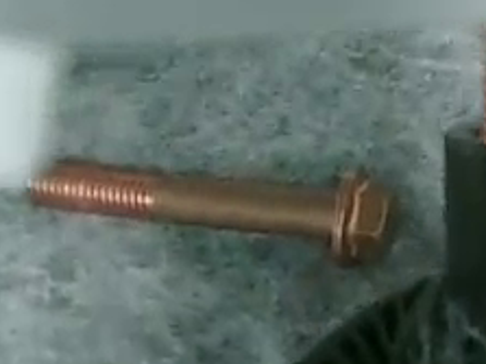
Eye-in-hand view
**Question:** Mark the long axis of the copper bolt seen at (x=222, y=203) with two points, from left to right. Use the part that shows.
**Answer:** (x=30, y=181) and (x=393, y=223)

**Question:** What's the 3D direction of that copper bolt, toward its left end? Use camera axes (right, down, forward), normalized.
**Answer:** [-0.94, -0.12, 0.32]

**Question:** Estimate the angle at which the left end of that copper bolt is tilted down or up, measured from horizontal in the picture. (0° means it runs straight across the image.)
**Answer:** 7° up.

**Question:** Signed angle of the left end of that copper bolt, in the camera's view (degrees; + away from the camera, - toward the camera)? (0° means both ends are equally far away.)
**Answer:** 20

